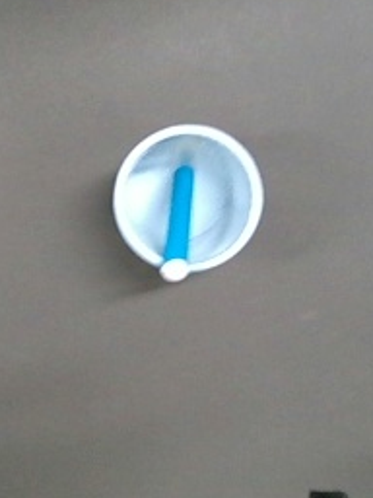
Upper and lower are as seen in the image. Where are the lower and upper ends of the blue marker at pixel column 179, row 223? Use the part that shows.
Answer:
column 174, row 281 and column 185, row 164
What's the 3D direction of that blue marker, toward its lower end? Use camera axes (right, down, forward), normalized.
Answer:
x=-0.06, y=0.72, z=-0.69
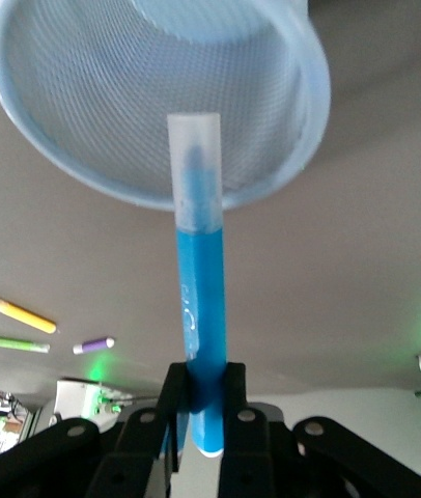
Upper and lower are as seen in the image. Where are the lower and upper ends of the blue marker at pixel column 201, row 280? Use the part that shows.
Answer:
column 211, row 456 and column 193, row 113
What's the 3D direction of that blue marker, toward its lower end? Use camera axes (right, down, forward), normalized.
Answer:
x=0.04, y=0.92, z=0.38
